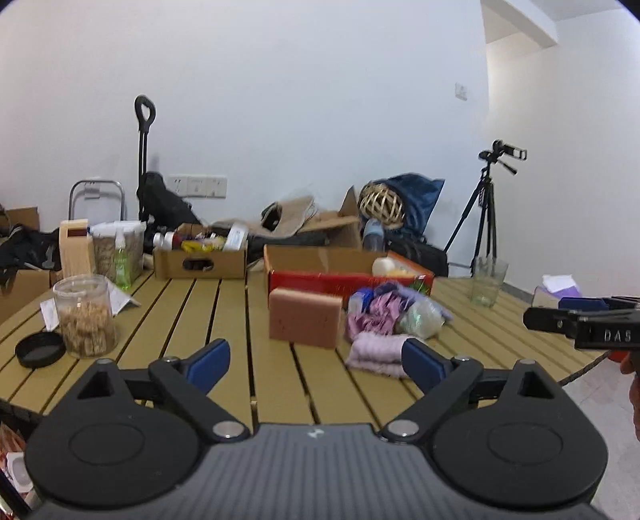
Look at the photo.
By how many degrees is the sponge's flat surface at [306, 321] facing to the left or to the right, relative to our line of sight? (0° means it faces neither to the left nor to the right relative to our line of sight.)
15 deg left.
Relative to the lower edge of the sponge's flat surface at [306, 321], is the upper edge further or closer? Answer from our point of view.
Closer.
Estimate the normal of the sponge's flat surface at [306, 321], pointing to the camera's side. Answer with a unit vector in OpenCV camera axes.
[-0.20, 0.23, -0.95]
